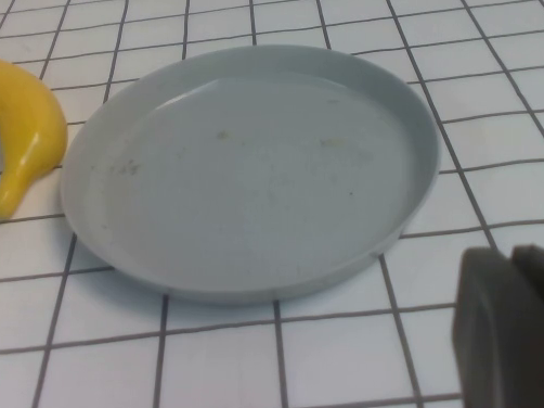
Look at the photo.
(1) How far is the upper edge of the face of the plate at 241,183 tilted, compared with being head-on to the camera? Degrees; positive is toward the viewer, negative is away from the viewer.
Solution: -46
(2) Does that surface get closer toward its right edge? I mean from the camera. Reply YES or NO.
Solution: YES
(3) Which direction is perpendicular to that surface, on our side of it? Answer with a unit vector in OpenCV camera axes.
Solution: x=-0.11, y=-0.69, z=-0.71
